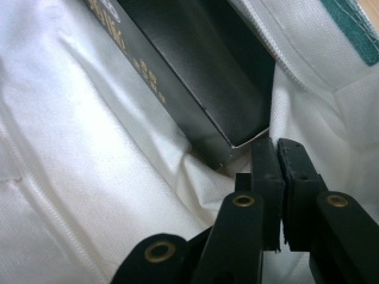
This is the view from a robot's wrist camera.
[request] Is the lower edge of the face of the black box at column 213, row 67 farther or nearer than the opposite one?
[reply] nearer
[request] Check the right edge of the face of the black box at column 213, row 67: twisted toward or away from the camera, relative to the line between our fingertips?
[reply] away
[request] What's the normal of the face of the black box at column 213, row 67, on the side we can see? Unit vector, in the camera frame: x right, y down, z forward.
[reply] x=0.01, y=-0.18, z=-0.98
